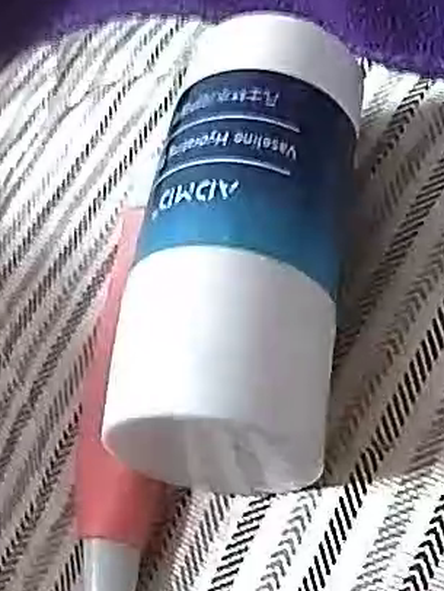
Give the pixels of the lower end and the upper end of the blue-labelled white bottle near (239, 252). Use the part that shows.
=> (217, 491) and (286, 15)
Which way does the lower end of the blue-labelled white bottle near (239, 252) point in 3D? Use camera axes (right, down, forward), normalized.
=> x=-0.13, y=0.89, z=-0.43
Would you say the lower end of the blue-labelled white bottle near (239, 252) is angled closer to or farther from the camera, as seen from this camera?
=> closer
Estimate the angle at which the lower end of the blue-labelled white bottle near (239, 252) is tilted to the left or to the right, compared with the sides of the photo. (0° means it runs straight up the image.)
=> 8° left
